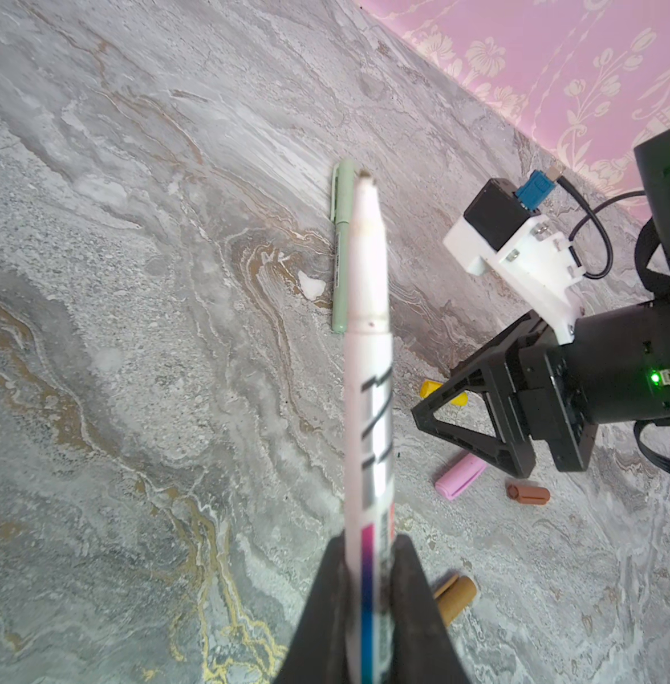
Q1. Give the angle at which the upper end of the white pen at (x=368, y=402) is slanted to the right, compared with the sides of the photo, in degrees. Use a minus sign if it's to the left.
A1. 0

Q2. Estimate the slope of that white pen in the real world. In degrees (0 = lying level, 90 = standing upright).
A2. 16 degrees

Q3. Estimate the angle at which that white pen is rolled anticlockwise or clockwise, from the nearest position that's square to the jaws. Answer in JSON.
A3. {"direction": "none", "degrees": 0}

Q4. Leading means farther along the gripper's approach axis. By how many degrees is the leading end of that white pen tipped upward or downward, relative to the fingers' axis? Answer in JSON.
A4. {"direction": "up", "degrees": 61}

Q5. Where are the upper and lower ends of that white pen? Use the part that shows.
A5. (x=367, y=170) and (x=370, y=683)

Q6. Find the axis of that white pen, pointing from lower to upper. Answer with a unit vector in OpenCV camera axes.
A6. (0.00, -1.00, 0.02)

